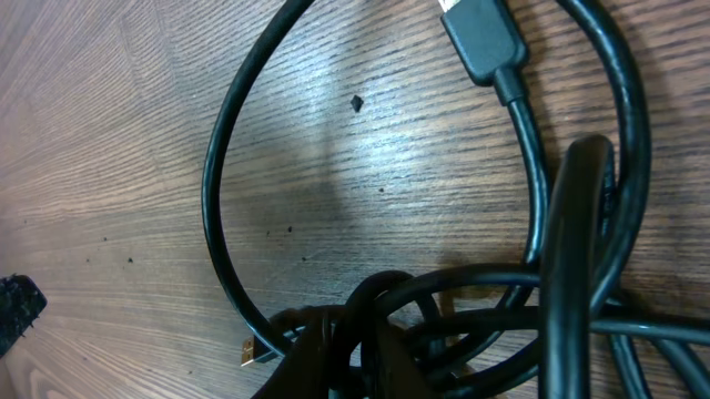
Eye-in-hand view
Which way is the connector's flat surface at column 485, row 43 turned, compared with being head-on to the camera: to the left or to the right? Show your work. Normal (right, down, forward): [-0.50, 0.22, -0.84]
Result: left
